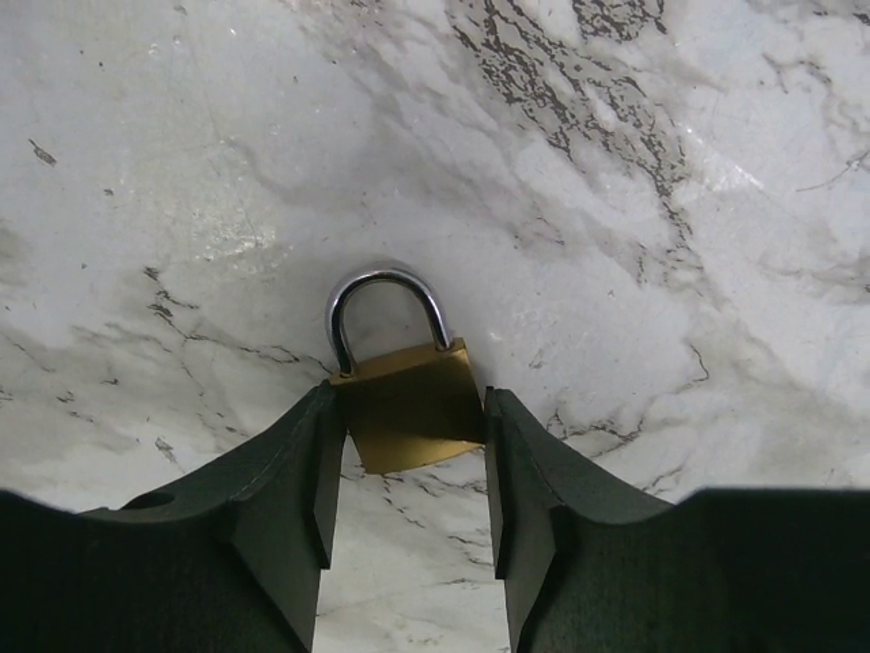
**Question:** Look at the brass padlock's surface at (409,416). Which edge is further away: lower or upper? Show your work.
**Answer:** Normal (right, down, forward): (0.01, 0.35, -0.94)
Result: Lower

